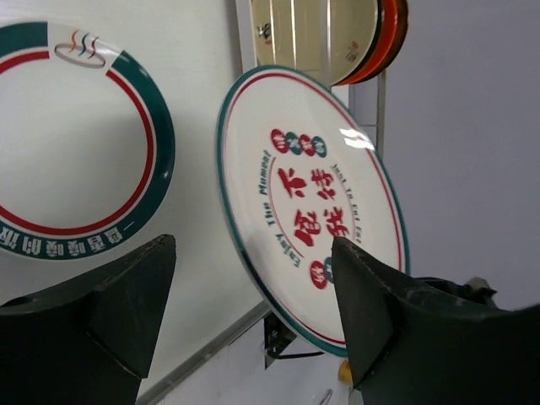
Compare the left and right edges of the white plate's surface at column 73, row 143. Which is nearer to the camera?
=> Left.
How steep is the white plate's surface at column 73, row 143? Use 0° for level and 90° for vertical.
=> 4°.
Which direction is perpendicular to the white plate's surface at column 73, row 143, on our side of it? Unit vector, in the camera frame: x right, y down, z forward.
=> [0.80, 0.17, -0.58]
